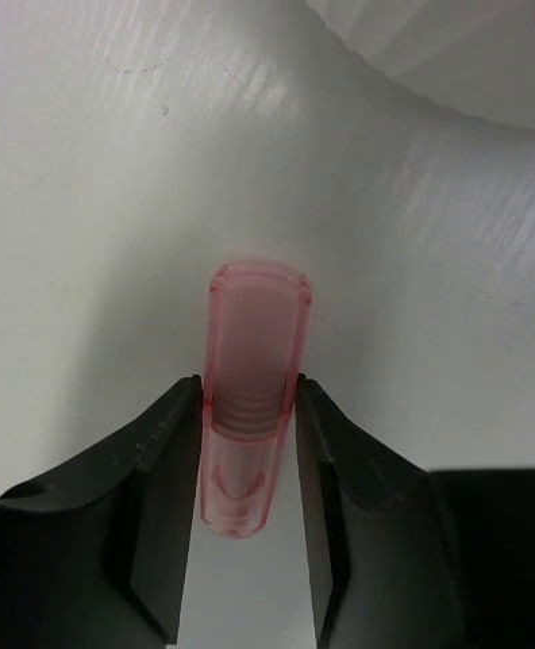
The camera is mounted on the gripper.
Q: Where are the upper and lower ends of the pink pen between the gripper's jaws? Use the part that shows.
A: (x=263, y=260) and (x=231, y=538)
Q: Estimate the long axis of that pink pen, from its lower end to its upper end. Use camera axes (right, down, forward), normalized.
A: (0.11, -0.94, -0.31)
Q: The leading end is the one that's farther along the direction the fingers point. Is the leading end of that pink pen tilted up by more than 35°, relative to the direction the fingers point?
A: yes
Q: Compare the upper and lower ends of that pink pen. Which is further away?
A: lower
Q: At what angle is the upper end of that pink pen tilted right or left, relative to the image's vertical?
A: 6° right
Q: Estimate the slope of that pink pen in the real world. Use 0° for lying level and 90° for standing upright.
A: 1°
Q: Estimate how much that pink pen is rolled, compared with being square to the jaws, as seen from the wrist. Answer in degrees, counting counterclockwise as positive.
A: -8
